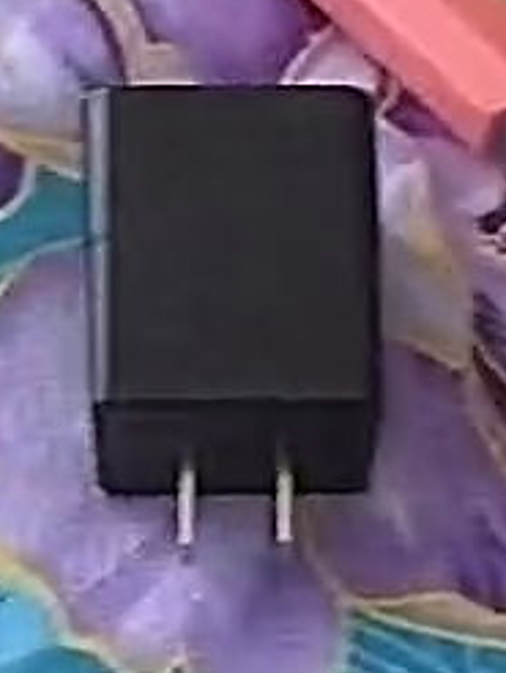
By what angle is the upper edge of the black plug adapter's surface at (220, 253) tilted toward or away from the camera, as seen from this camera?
32 degrees away from the camera.
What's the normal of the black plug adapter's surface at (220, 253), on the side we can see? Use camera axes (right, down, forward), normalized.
(0.01, -0.49, -0.87)
